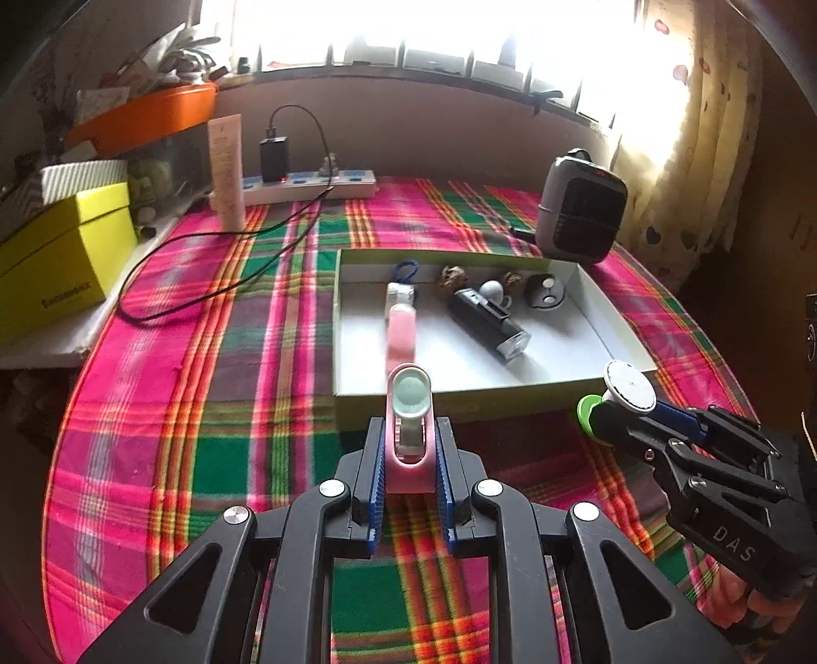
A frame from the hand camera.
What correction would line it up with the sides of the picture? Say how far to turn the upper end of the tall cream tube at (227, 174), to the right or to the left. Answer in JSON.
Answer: {"turn": "right", "degrees": 4}
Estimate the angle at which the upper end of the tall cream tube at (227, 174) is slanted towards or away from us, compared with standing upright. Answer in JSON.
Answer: {"direction": "away", "degrees": 6}
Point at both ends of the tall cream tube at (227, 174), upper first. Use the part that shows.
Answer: (225, 116) and (233, 232)
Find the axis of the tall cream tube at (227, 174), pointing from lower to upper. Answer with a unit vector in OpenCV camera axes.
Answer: x=0.10, y=-0.78, z=-0.61
